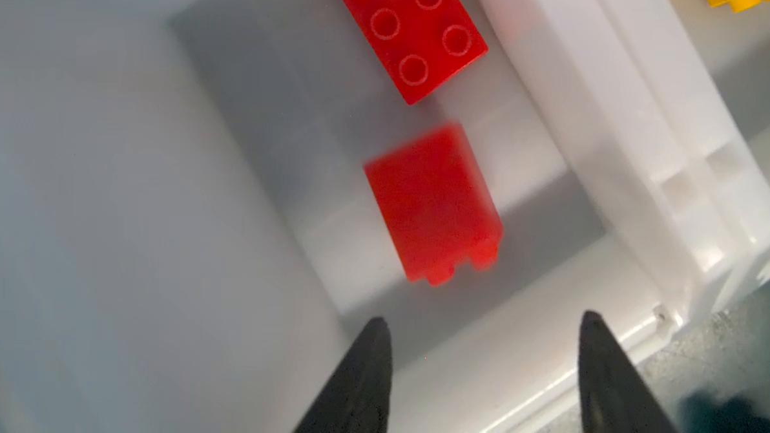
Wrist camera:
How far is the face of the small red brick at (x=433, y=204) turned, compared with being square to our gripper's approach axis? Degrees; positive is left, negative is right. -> 0
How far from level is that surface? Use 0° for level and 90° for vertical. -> 5 deg
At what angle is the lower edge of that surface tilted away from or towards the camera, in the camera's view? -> away from the camera by 12 deg
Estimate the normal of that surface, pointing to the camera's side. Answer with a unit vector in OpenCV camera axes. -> (-0.20, 0.22, -0.95)
